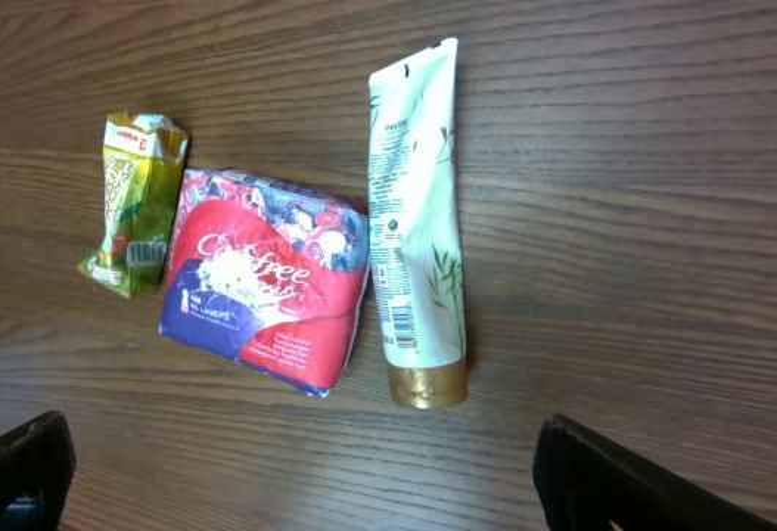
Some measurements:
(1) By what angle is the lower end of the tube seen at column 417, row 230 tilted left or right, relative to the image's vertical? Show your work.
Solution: Ends: lower column 427, row 408; upper column 405, row 45
Result: Right by 3°.
